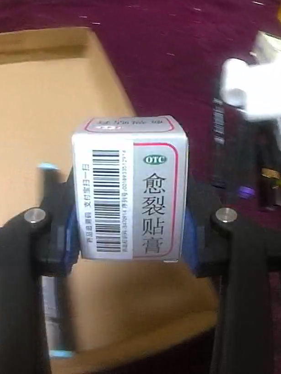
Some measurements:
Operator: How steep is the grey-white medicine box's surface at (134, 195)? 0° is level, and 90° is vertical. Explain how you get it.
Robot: Normal (right, down, forward): [0.06, 0.36, -0.93]
Up: [0.23, -0.41, -0.88]
Result: 47 degrees.
